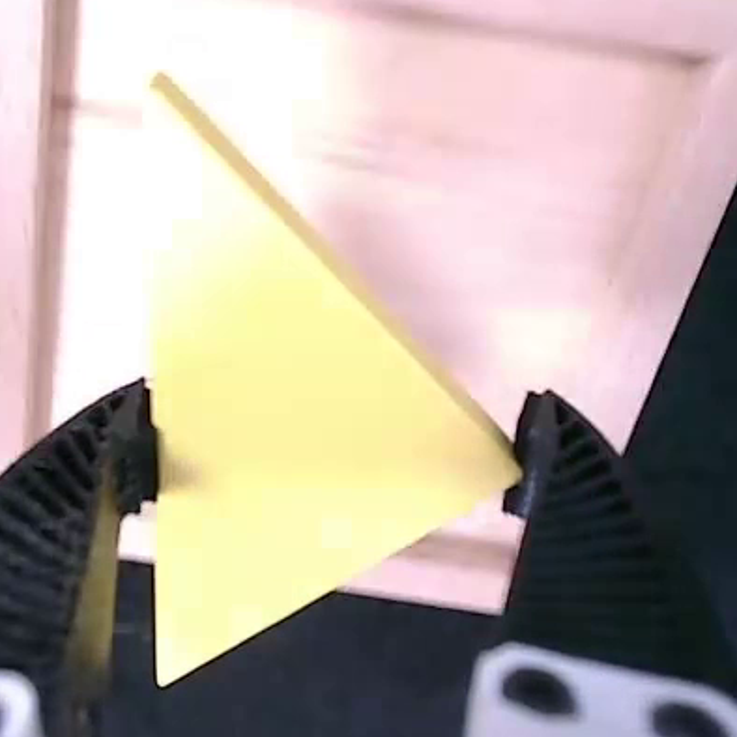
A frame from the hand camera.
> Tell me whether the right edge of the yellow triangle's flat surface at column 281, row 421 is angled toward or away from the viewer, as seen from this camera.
Toward.
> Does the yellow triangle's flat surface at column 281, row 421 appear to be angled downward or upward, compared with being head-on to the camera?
Down.
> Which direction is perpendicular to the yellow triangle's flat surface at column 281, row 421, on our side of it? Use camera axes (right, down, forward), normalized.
x=-0.10, y=0.47, z=-0.88
